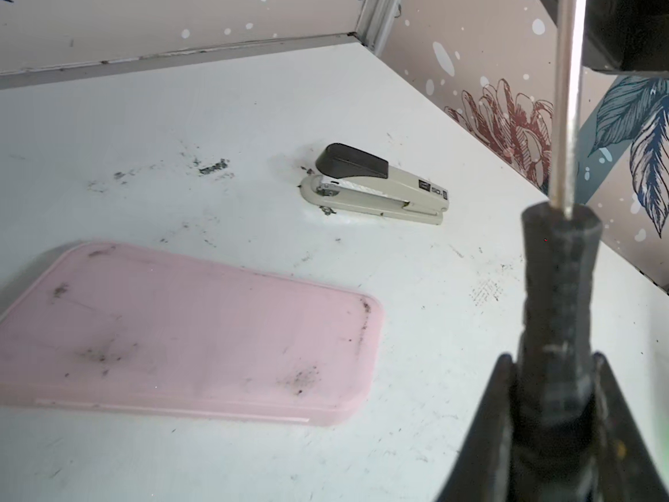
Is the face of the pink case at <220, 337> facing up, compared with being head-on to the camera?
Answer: Yes.
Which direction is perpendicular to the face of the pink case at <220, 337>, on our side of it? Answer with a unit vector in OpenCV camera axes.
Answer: (0.21, -0.59, -0.78)
